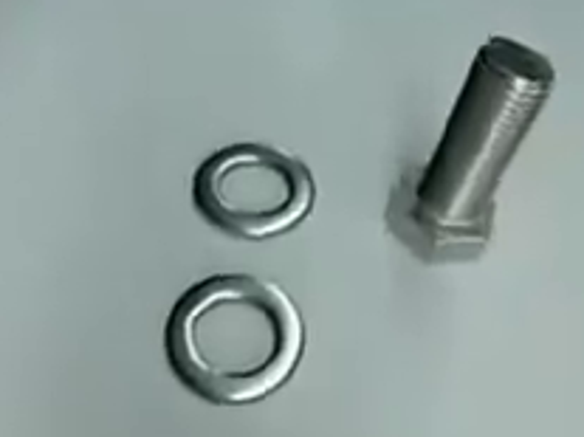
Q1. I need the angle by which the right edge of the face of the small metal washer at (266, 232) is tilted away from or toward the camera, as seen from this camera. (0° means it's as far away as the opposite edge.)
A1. 6 deg away from the camera

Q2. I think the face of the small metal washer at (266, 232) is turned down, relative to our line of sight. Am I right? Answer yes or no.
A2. No

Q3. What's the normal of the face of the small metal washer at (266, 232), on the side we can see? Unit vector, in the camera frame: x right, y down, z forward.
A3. (0.12, -0.60, -0.79)

